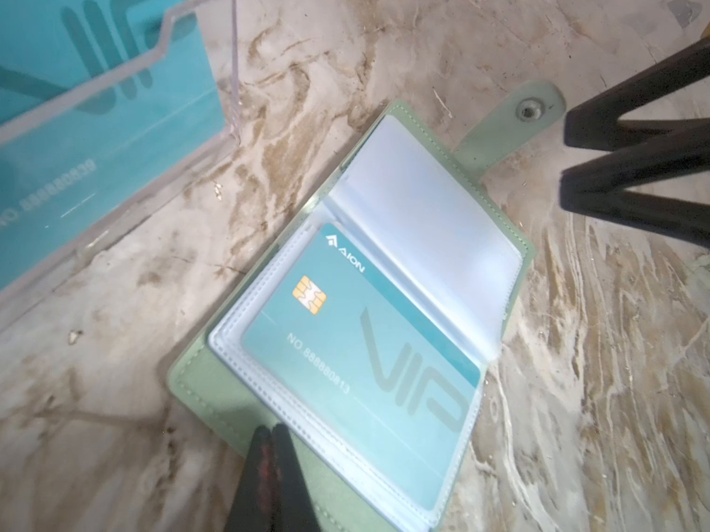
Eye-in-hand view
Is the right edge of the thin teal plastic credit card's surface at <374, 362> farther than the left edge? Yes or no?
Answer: Yes.
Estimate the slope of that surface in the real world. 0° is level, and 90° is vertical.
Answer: 1°.
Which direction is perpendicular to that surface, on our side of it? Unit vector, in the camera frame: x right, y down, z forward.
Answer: (0.57, -0.24, -0.79)
